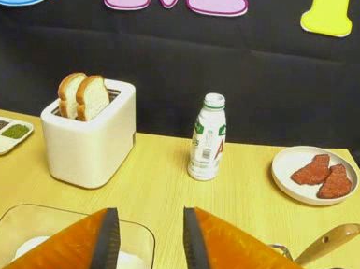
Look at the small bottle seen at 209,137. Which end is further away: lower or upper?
Lower.

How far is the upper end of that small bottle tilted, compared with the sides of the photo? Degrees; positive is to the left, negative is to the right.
-10

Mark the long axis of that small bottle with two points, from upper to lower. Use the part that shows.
215,93 and 201,180

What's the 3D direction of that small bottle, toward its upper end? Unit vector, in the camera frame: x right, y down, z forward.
x=0.10, y=-0.91, z=-0.40

